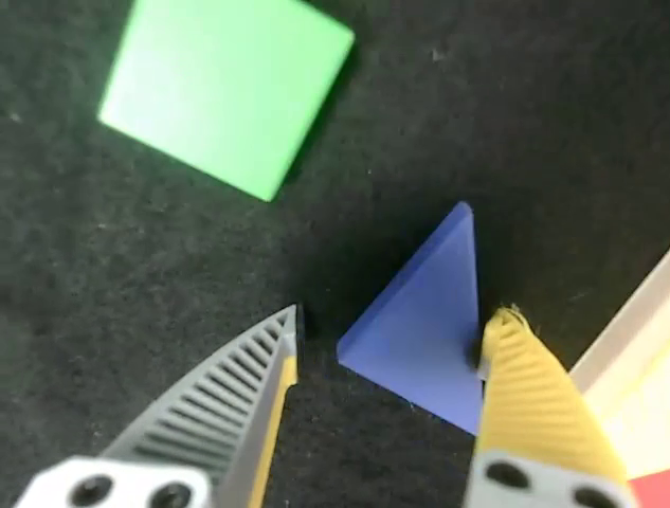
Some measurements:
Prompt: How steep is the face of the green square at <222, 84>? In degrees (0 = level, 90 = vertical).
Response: 2 deg.

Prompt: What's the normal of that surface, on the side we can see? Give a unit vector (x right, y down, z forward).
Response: [0.01, 0.42, -0.91]

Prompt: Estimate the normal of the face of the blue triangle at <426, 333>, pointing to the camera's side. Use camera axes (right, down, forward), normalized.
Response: [0.06, 0.44, -0.90]

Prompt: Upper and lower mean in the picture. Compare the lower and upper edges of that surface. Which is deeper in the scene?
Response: The lower edge.

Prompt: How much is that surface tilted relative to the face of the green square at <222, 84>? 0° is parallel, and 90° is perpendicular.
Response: 3 deg.

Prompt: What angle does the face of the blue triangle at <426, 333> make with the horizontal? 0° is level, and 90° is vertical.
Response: 3 deg.

